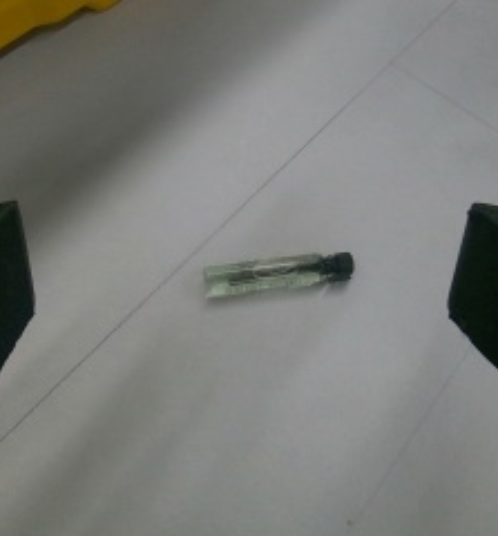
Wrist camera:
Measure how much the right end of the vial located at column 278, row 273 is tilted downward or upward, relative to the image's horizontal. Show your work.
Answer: Ends: right column 354, row 265; left column 204, row 281
Result: 6° up.
